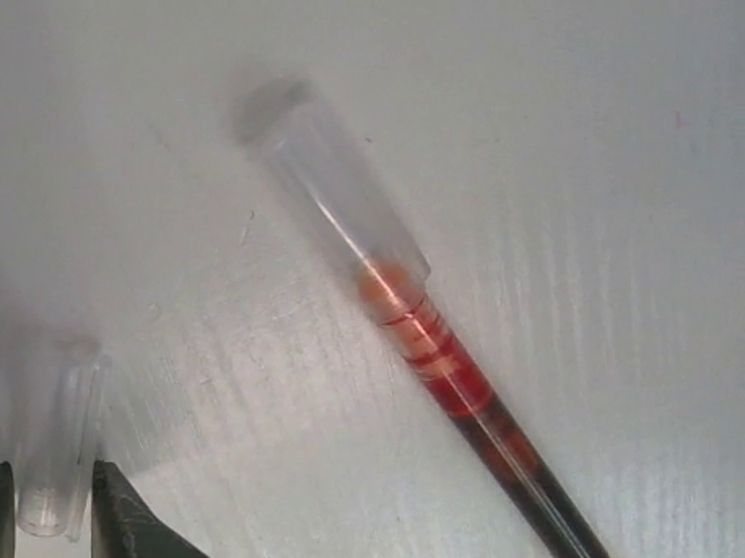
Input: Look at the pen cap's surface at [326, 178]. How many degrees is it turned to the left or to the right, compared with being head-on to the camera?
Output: right by 19°
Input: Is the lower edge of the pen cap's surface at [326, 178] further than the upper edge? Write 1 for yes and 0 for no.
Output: 1
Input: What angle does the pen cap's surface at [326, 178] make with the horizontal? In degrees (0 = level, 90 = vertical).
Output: 1°
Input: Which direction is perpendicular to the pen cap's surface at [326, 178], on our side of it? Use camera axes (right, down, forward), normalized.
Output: [0.38, 0.30, -0.88]
